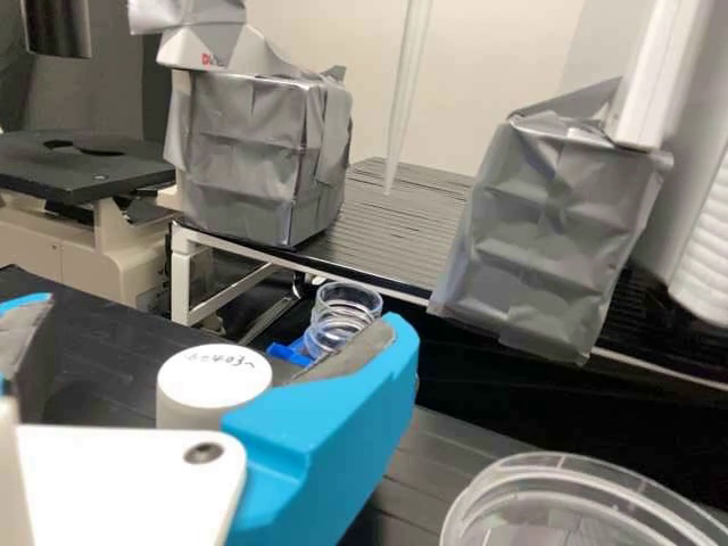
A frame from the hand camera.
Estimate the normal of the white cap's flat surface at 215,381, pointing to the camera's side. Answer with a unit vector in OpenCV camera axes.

(0.18, -0.90, -0.40)

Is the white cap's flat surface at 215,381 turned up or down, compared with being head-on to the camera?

Up.

